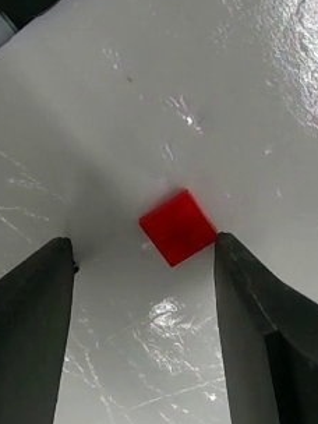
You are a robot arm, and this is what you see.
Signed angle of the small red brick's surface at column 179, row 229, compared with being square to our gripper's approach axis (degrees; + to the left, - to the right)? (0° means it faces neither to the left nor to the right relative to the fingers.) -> -7
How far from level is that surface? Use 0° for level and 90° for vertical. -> 2°
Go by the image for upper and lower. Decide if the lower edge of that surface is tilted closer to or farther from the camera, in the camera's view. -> farther from the camera
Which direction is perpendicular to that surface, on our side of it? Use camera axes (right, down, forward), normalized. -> x=0.09, y=0.35, z=-0.93
